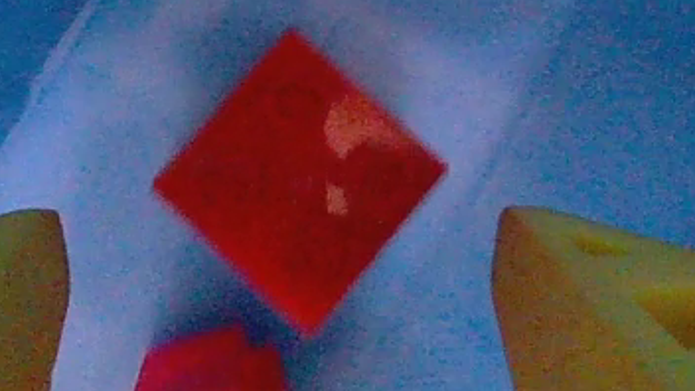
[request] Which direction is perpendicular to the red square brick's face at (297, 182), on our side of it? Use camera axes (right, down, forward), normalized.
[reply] [0.11, 0.18, -0.98]
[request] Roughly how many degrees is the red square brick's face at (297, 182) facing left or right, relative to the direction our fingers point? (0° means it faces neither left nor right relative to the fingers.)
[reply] 2° right
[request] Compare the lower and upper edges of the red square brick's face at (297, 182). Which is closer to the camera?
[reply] The upper edge
